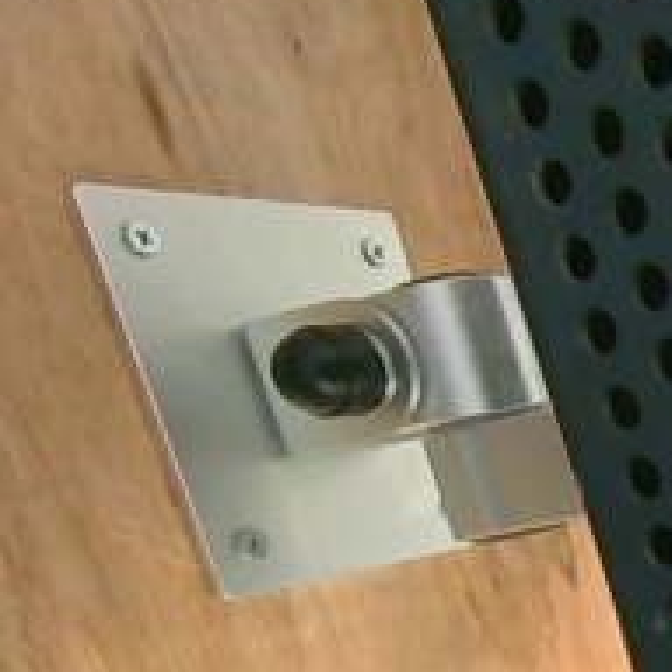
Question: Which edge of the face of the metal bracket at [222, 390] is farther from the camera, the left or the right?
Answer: Right.

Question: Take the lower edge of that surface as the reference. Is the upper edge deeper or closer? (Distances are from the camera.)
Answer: Deeper.

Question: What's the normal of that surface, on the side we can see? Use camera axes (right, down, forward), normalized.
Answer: (0.69, -0.25, -0.68)

